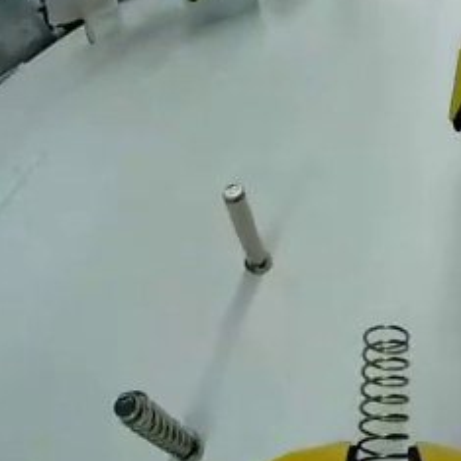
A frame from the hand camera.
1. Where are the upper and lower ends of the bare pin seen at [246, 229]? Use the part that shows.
[230, 184] and [263, 273]
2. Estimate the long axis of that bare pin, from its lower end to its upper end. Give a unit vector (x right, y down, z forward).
[-0.28, -0.68, -0.68]
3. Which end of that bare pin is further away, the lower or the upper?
the lower end
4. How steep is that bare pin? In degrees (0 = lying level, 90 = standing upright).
89°
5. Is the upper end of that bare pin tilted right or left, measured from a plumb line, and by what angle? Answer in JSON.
{"direction": "none", "degrees": 0}
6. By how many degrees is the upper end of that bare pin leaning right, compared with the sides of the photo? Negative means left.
-20
